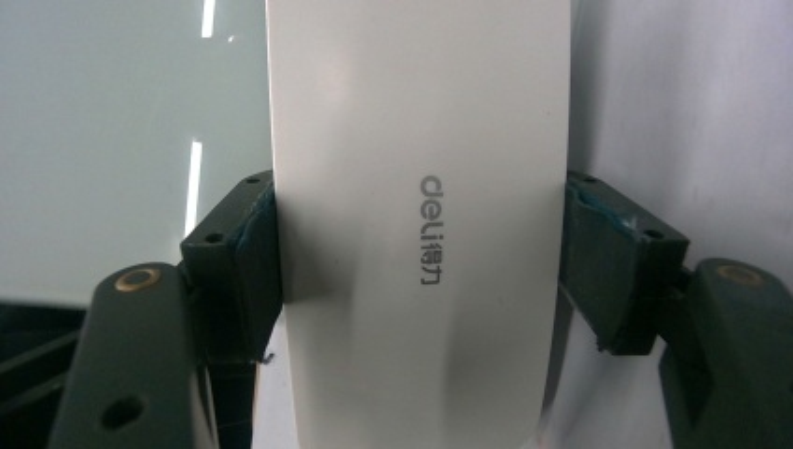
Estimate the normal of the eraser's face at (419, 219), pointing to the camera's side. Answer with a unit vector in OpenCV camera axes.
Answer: [0.07, 0.14, -0.99]
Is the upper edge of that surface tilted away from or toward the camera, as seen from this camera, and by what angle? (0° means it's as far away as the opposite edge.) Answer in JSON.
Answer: {"direction": "toward", "degrees": 7}
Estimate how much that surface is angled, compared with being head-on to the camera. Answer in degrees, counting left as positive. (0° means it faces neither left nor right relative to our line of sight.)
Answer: -7
